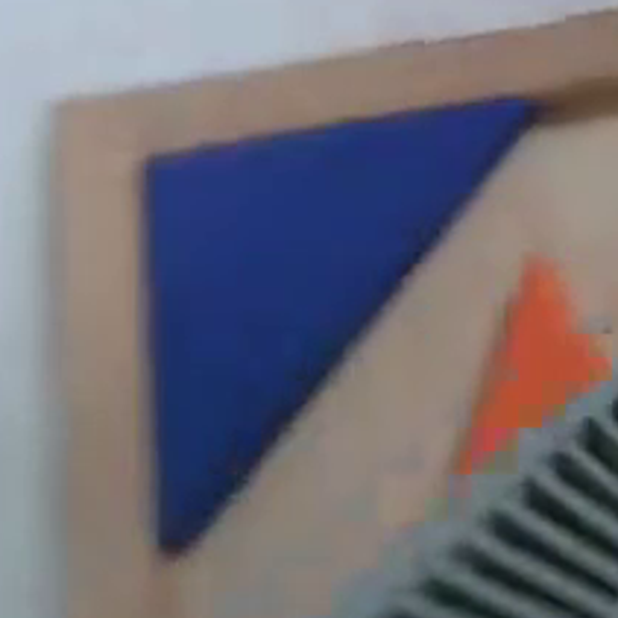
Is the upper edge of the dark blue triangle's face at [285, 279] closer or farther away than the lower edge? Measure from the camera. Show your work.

Normal (right, down, forward): [-0.25, -0.13, -0.96]
Result: farther away

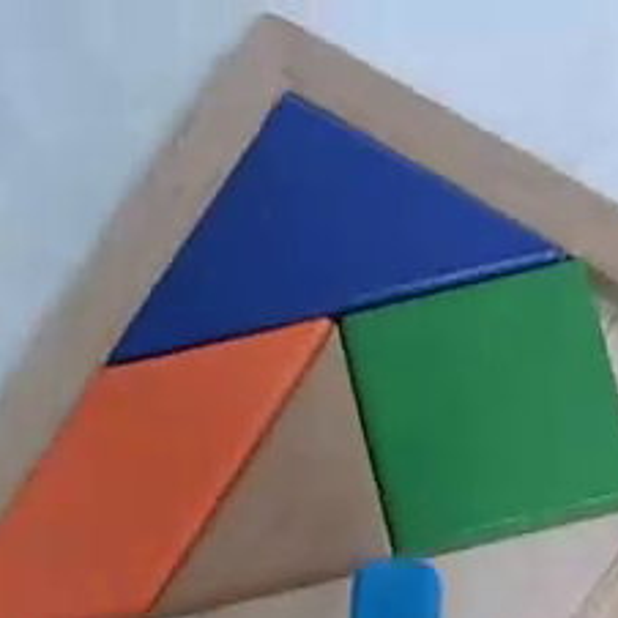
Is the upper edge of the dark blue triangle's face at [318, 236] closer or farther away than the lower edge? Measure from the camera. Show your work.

Normal (right, down, forward): [-0.16, -0.40, -0.90]
Result: farther away

